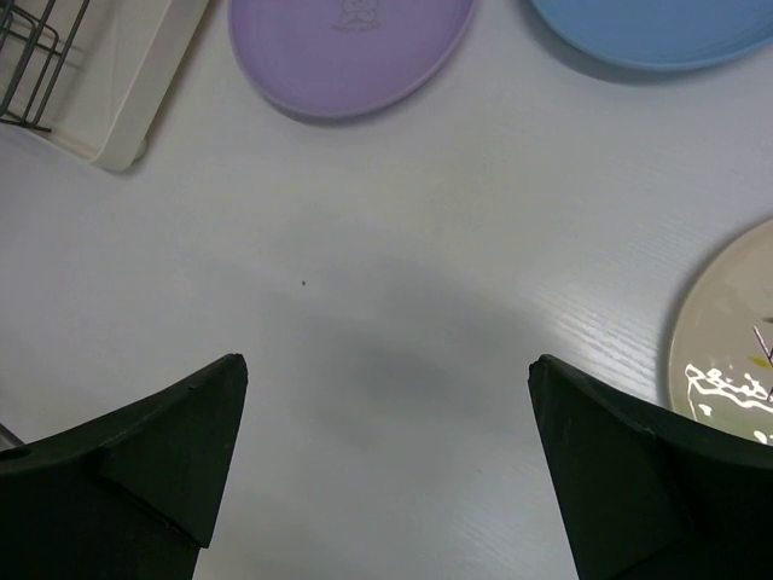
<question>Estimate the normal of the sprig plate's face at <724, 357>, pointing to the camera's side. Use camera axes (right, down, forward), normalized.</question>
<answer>[-0.28, -0.09, -0.96]</answer>
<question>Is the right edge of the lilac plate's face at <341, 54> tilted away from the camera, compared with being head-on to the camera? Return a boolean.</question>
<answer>False</answer>
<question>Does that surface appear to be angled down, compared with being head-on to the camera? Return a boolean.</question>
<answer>False</answer>
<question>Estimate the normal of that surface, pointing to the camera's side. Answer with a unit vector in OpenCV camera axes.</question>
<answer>[-0.29, -0.13, -0.95]</answer>
